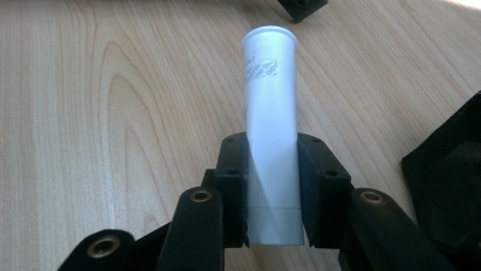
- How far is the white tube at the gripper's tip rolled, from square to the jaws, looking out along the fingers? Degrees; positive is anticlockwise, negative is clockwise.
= 0
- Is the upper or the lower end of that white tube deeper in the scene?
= upper
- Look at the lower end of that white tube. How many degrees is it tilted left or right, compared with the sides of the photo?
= right by 2°
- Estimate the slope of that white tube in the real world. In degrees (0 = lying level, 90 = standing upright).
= 7°
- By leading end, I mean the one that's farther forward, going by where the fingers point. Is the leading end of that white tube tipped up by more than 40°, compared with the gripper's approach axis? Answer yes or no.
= yes
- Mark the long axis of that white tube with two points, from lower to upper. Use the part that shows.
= (x=276, y=244) and (x=268, y=25)
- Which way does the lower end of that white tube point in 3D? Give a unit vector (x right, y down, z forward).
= (-0.01, 0.93, -0.36)
